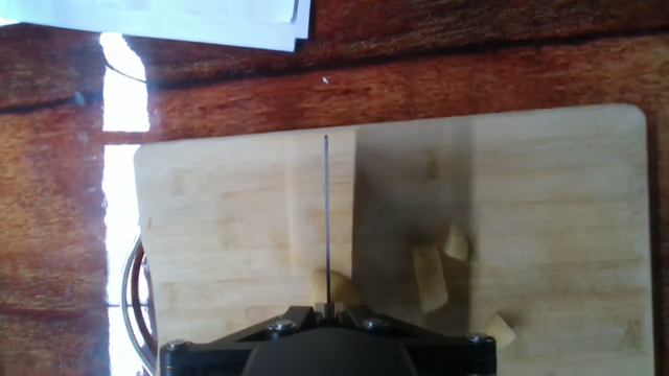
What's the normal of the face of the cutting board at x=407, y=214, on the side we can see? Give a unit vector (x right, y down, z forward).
x=-0.12, y=0.09, z=-0.99

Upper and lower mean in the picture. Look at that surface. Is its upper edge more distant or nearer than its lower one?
nearer

